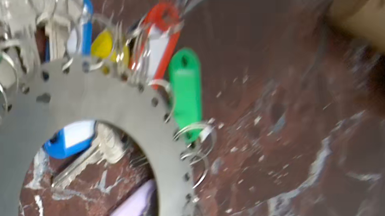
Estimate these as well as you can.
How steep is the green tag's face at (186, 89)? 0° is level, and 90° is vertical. 6°
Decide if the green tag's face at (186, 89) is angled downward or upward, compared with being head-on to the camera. up
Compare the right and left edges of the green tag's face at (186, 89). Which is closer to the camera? left
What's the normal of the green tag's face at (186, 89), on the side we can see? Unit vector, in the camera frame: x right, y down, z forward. [0.74, -0.27, -0.62]
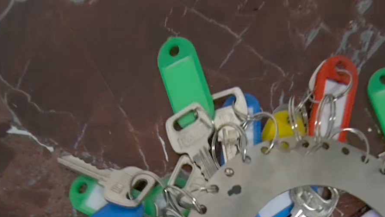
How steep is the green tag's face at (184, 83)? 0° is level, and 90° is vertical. 8°
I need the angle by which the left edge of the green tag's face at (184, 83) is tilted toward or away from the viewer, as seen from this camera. 17° away
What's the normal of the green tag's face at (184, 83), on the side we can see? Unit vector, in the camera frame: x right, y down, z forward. [-0.24, -0.41, -0.88]
